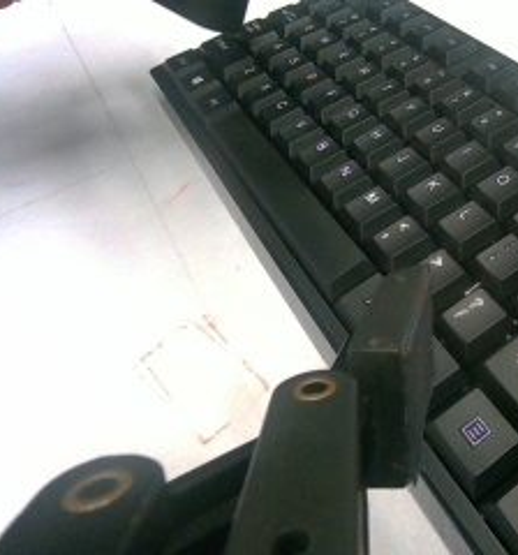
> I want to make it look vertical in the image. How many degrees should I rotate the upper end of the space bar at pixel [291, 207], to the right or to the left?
turn it 37° right
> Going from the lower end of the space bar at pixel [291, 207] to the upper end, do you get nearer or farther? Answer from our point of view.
farther
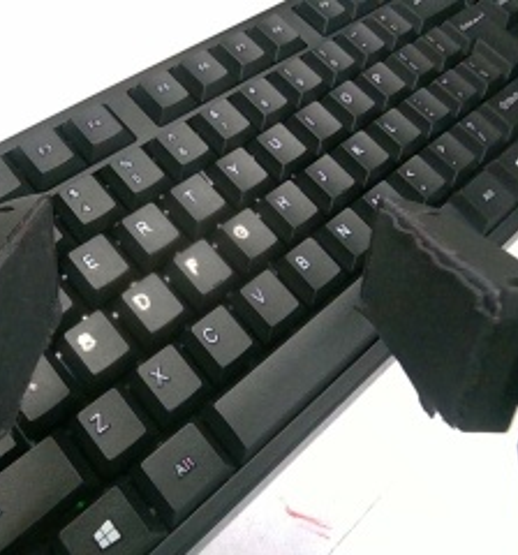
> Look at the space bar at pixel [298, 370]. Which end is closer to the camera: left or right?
left
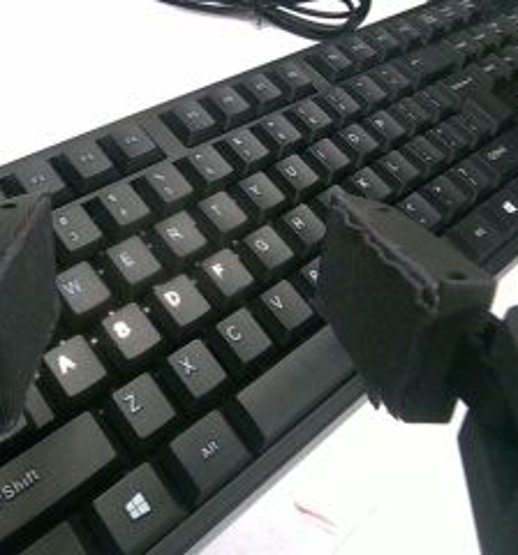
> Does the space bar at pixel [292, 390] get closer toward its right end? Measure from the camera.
no
